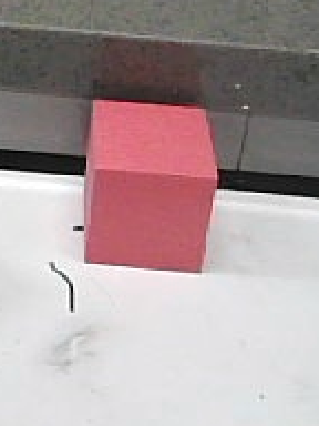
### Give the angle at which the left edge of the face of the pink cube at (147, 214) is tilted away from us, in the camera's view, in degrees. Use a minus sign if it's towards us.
-2

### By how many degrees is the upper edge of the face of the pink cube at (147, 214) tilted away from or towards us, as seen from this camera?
40° towards

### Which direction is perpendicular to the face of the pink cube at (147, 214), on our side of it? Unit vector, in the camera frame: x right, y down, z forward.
(0.04, 0.64, -0.77)

